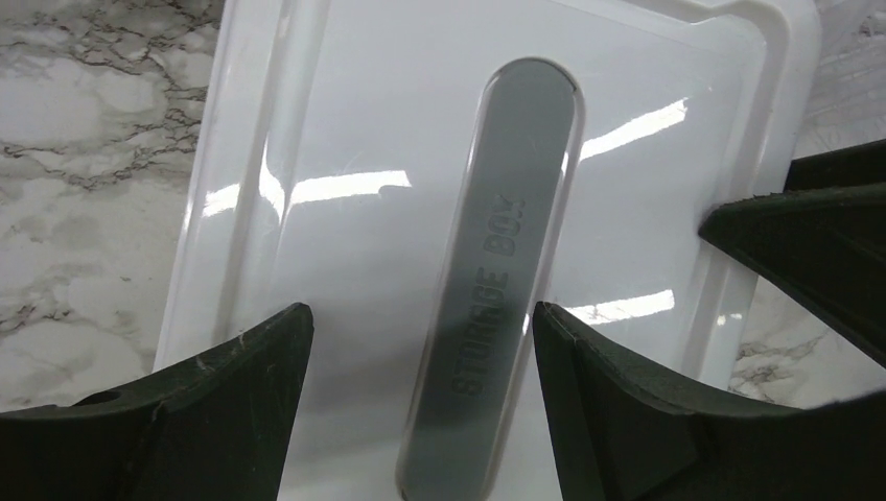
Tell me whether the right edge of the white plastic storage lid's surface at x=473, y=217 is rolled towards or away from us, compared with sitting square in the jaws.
away
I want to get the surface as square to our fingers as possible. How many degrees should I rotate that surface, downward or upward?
turn it down by 44 degrees
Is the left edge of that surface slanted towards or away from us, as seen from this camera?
towards
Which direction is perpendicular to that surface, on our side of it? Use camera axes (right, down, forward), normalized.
(0.15, 0.08, -0.98)
